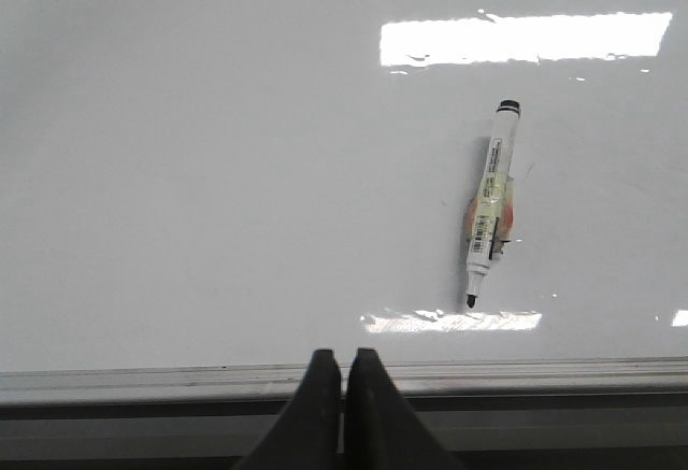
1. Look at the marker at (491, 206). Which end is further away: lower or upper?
upper
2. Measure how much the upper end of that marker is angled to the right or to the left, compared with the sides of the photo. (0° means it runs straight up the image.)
11° right
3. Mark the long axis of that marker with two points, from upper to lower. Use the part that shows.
(511, 100) and (472, 307)
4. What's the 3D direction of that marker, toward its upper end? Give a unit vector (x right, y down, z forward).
[0.23, -0.95, 0.21]
